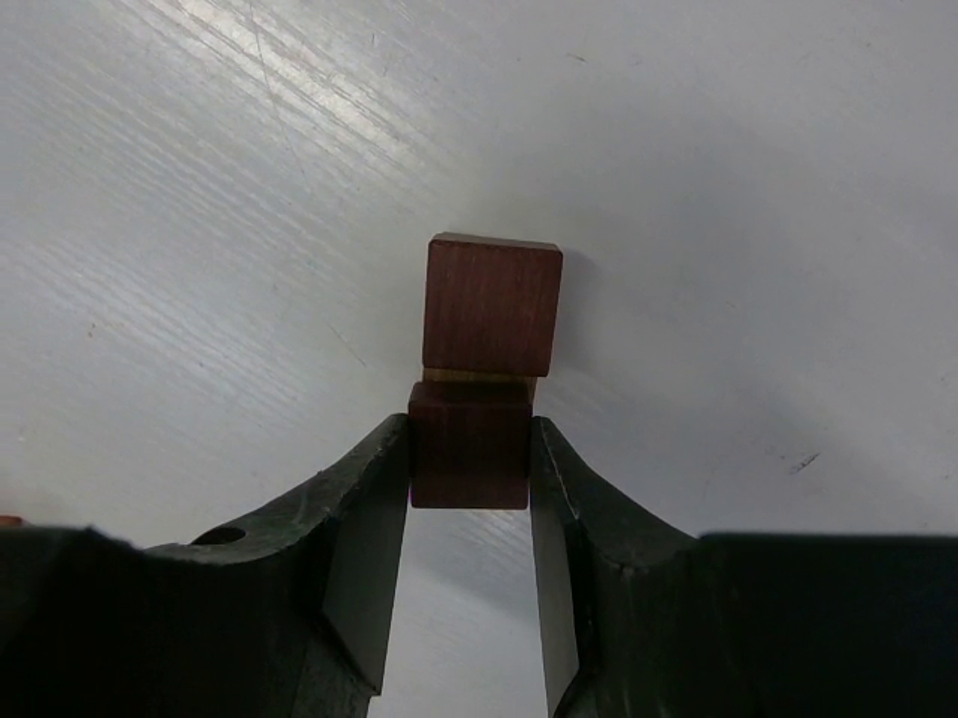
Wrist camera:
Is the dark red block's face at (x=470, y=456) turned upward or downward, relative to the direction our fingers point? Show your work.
Normal (right, down, forward): [-0.01, 0.25, -0.97]
Fingers: [0.02, -0.77, 0.64]
Result: Up.
